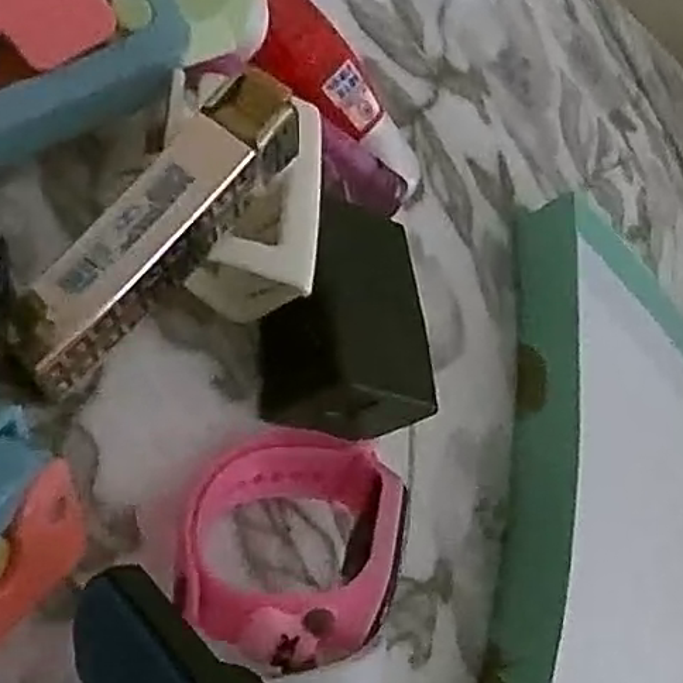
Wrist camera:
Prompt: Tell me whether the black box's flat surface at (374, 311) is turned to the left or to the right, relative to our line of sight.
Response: to the right

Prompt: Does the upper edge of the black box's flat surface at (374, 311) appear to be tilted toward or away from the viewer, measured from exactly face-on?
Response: away from the viewer

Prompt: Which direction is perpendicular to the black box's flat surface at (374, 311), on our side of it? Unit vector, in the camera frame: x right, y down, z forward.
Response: [0.71, -0.33, -0.62]

